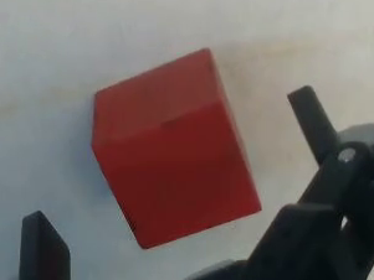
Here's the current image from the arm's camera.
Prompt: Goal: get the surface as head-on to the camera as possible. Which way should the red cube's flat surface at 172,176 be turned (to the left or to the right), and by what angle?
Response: turn it to the left by 2 degrees

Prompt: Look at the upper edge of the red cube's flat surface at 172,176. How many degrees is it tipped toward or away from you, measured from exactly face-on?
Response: toward me by 29 degrees

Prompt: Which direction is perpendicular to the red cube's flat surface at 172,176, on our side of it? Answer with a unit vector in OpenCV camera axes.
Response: (0.05, 0.45, -0.89)

